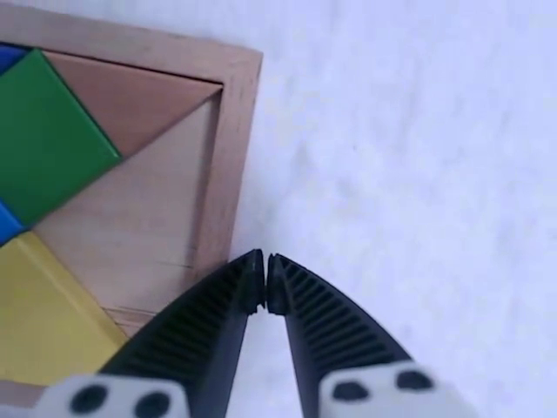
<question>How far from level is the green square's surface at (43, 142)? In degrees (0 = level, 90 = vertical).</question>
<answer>3°.</answer>
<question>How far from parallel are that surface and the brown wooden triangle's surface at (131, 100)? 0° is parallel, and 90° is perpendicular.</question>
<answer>2°.</answer>
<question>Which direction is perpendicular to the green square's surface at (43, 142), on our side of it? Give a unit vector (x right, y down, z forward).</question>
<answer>(0.06, 0.20, -0.98)</answer>
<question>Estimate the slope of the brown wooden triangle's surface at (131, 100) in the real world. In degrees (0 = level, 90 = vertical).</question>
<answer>2°.</answer>
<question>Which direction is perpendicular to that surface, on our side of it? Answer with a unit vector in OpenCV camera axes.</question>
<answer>(0.04, 0.22, -0.98)</answer>
